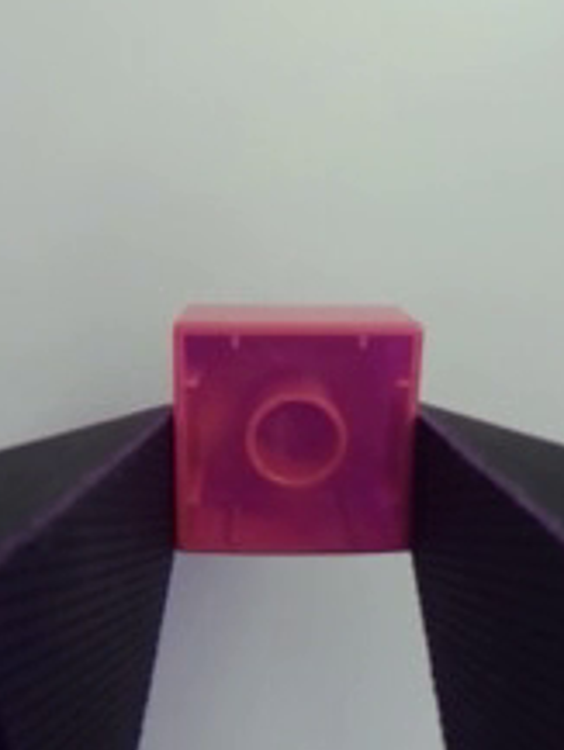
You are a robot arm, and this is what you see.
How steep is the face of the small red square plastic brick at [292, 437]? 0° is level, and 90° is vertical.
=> 9°
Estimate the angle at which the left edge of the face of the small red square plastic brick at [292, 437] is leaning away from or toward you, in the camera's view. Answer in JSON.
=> {"direction": "toward", "degrees": 1}
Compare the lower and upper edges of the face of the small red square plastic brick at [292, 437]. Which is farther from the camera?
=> lower
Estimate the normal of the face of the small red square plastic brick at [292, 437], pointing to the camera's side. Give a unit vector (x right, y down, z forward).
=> [0.01, 0.28, -0.96]
